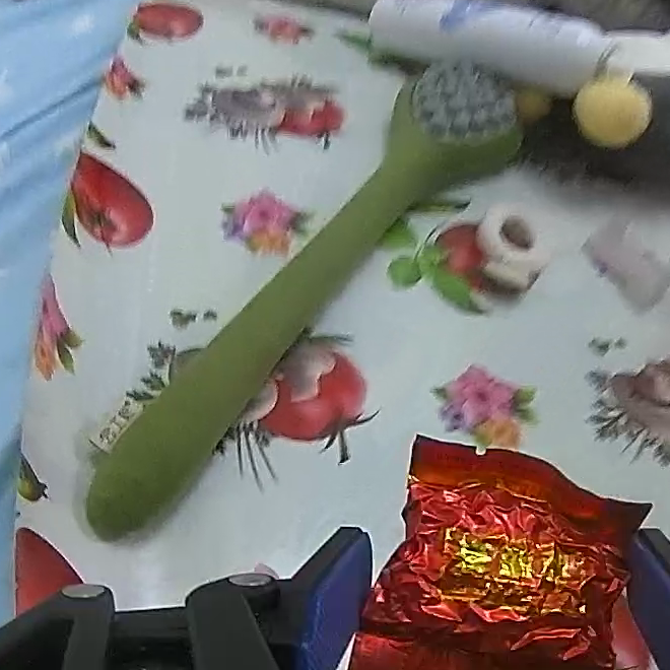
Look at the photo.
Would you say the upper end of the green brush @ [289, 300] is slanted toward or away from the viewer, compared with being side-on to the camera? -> away
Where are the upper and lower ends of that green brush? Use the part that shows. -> [498, 79] and [99, 536]
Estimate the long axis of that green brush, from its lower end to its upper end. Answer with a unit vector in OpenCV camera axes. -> x=0.47, y=-0.61, z=0.64
